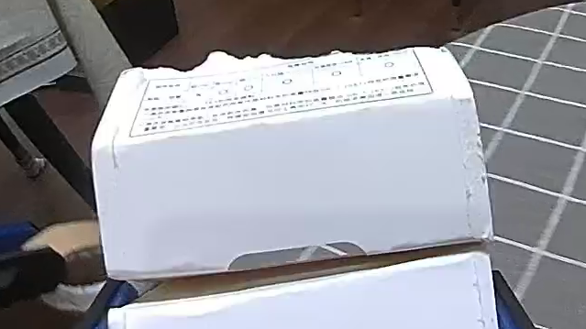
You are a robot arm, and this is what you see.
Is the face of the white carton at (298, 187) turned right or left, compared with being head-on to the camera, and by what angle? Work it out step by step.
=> Normal (right, down, forward): (-0.05, 0.00, -1.00)
Result: 2 degrees left
